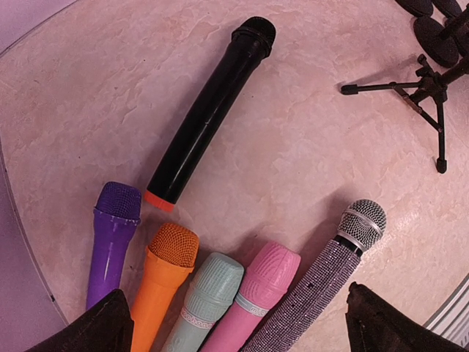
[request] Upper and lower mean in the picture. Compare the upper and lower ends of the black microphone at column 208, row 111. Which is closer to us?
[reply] lower
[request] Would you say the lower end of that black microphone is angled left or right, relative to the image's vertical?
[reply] left
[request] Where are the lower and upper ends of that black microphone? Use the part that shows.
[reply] column 155, row 206 and column 267, row 20
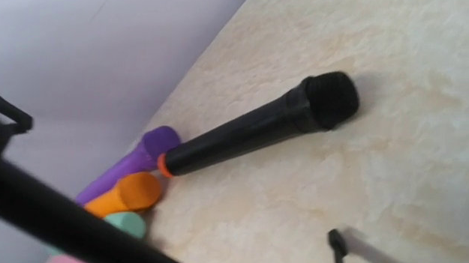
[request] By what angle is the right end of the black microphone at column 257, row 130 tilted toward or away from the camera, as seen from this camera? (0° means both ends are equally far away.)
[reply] 39 degrees toward
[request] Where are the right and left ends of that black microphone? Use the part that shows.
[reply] column 356, row 89 and column 160, row 170
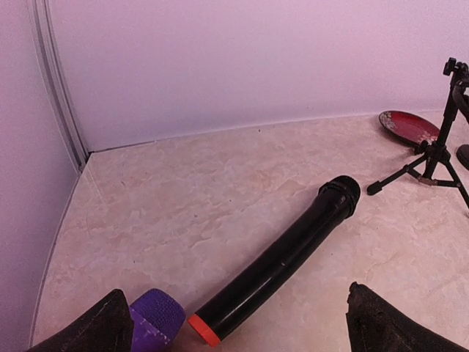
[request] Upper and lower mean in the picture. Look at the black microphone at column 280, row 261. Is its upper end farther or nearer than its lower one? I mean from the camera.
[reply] farther
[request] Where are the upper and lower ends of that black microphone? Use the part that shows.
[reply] column 353, row 179 and column 200, row 335
